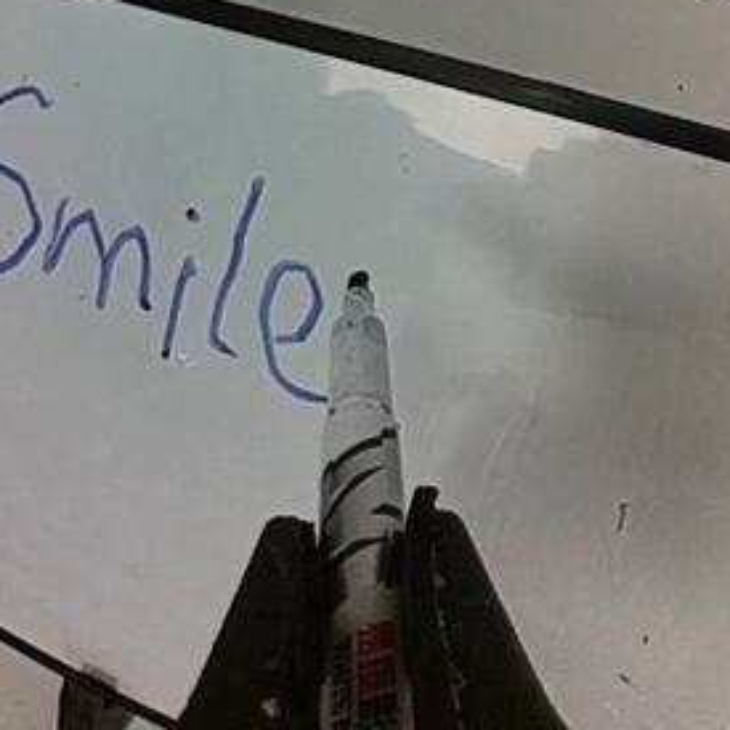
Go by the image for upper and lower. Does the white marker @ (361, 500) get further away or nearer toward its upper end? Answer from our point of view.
further away
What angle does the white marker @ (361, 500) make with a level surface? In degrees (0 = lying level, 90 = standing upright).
29 degrees
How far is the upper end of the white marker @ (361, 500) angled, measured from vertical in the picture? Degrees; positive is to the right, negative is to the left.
0
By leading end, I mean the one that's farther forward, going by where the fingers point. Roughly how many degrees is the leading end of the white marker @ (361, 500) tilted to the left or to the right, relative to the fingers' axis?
0 degrees
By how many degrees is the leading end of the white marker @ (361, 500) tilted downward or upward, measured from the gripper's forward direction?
12 degrees downward
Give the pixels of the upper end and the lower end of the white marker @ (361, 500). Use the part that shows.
(360, 272) and (361, 729)
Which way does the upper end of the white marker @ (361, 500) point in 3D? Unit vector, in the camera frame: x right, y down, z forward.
x=-0.01, y=-0.51, z=0.86
